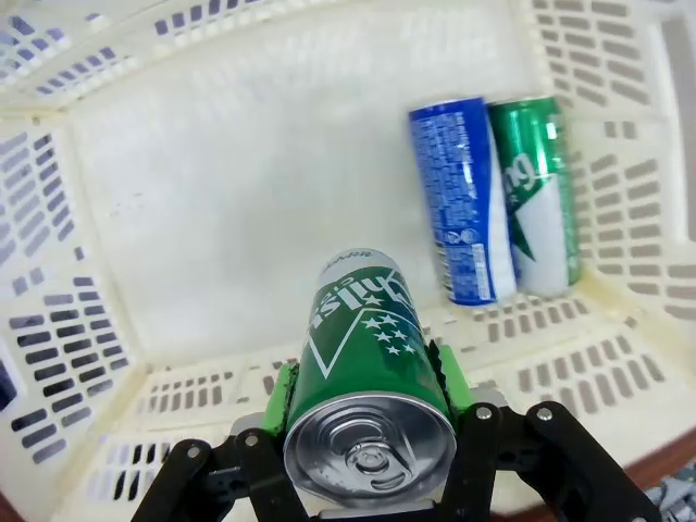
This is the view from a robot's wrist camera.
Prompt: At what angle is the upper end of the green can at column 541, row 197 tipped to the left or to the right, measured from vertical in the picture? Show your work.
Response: Ends: upper column 522, row 99; lower column 552, row 296
Result: To the left by 9°.

